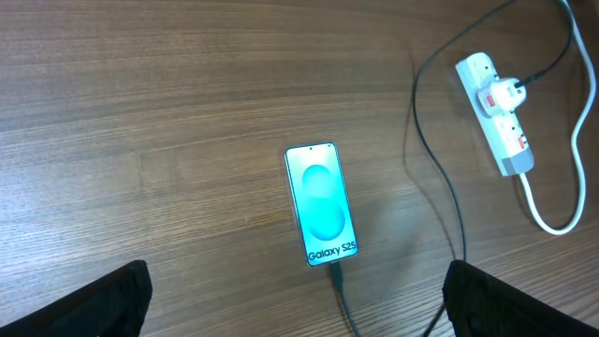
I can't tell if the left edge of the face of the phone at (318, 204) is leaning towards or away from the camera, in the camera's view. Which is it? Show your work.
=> Normal (right, down, forward): [0.28, -0.19, -0.94]
Result: Towards.
